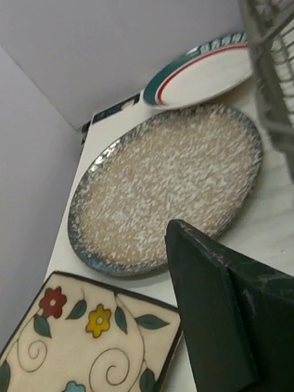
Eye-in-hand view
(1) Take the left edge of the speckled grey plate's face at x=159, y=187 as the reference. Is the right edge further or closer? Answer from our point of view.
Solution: Closer
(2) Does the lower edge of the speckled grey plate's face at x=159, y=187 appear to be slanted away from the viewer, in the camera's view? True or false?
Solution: False
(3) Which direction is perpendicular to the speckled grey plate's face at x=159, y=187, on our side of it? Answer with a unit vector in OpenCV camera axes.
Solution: x=-0.50, y=-0.60, z=-0.62
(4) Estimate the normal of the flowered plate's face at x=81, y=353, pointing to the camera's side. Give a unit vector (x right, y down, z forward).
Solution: x=-0.50, y=-0.59, z=-0.64
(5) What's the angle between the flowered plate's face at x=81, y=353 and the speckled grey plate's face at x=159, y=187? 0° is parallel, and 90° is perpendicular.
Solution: 1 degree
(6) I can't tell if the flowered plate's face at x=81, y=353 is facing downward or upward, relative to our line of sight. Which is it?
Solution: Up
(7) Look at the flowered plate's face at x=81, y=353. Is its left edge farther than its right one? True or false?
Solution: True
